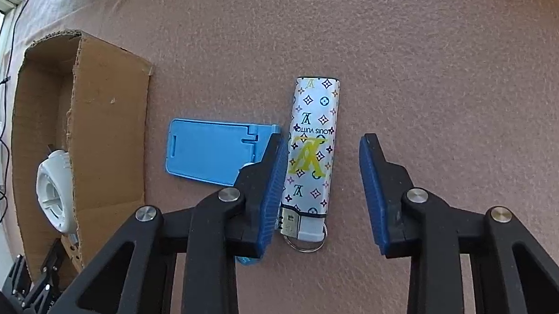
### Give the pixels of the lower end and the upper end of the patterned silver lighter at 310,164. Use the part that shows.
301,251 and 319,77

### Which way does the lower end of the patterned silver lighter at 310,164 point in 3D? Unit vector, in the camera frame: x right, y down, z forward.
x=-0.12, y=0.99, z=0.03

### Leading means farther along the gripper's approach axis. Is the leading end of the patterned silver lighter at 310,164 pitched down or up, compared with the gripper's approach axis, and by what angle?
up by 58 deg

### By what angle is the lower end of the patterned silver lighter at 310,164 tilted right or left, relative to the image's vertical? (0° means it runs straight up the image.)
left by 6 deg

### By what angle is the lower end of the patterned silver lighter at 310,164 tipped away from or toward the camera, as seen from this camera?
away by 3 deg

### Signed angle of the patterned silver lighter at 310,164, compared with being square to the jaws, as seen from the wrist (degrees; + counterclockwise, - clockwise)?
-6

